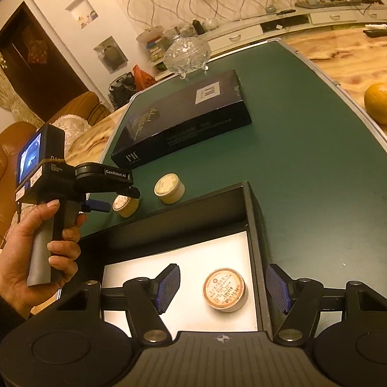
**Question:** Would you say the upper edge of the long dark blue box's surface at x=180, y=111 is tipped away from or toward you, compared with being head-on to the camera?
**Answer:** Away.

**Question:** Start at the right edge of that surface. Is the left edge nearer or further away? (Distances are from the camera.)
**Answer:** Further away.

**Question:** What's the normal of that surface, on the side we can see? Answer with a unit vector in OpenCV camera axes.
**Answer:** (-0.46, -0.58, -0.67)

